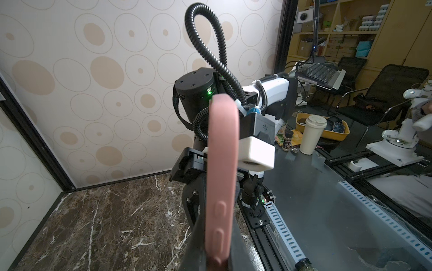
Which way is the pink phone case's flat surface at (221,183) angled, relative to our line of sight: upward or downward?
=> Down
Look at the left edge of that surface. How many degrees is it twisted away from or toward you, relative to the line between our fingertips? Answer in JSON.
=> {"direction": "away", "degrees": 3}
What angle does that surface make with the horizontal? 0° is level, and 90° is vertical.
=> 72 degrees
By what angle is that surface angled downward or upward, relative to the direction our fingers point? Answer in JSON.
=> {"direction": "up", "degrees": 13}
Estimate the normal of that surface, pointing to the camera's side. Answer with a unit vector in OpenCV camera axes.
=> [-0.03, 0.23, -0.97]
